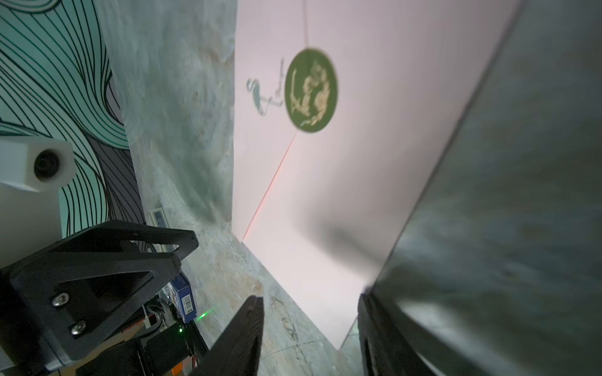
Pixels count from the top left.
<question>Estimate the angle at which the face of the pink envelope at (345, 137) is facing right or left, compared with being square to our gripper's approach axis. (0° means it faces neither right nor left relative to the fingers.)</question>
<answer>43 degrees left</answer>
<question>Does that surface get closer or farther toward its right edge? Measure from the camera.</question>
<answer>closer</answer>
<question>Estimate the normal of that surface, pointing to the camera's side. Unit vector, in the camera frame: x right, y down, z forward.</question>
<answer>x=-0.70, y=0.27, z=-0.66</answer>
